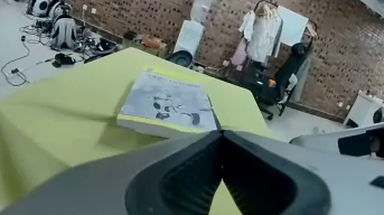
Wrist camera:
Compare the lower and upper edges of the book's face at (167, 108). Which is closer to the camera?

lower

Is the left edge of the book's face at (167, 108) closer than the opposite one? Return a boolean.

true

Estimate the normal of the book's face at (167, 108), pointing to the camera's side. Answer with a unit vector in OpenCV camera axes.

x=0.28, y=-0.79, z=-0.54

